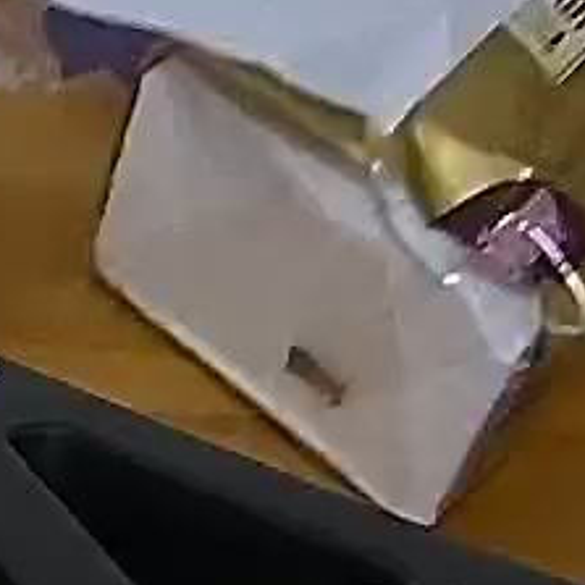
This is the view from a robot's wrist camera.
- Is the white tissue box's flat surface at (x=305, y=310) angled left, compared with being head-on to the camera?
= yes
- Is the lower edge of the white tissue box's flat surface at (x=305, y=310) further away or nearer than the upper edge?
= further away
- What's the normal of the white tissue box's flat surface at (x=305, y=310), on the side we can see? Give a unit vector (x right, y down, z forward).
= x=-0.53, y=0.37, z=-0.76
